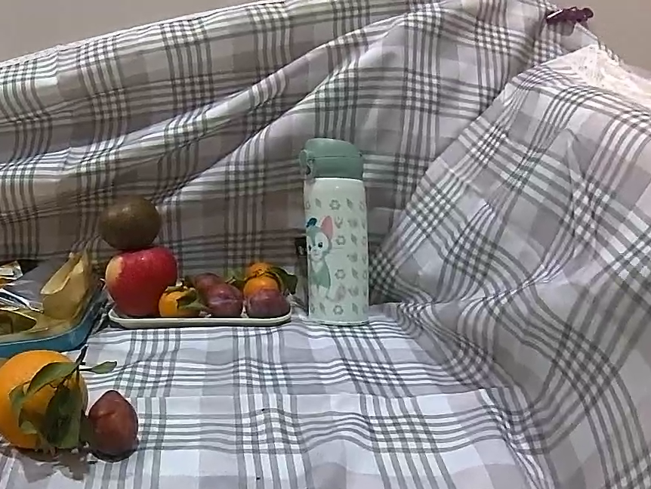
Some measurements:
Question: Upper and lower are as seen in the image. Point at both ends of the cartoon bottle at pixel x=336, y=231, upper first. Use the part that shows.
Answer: x=329, y=138 and x=338, y=324

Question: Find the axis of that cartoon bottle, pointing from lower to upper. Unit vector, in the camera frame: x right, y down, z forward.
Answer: (-0.01, -1.00, -0.01)

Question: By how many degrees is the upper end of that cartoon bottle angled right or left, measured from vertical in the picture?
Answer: 3 degrees left

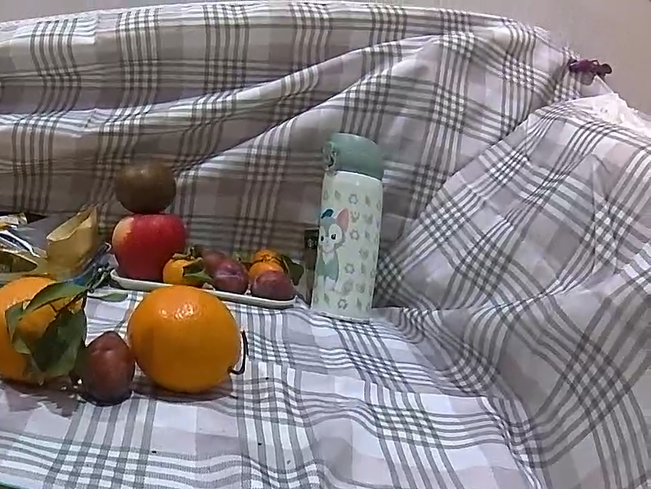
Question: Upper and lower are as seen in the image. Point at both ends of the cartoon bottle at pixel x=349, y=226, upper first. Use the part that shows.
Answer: x=353, y=135 and x=341, y=317

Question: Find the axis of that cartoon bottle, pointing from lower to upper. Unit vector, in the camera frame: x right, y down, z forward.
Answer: (0.12, -0.99, 0.05)

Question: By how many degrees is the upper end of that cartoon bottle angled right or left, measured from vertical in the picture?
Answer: 4 degrees right

